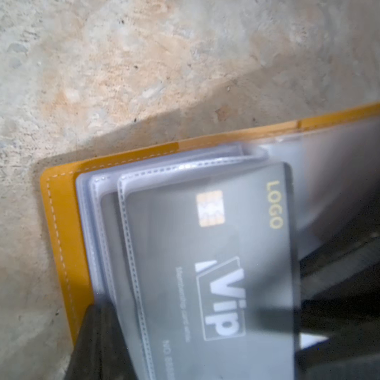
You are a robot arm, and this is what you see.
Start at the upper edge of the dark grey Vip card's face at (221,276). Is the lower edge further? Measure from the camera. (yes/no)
yes
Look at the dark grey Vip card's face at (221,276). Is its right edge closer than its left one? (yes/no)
no
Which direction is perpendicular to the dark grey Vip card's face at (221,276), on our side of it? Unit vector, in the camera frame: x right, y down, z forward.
(0.34, 0.20, -0.92)
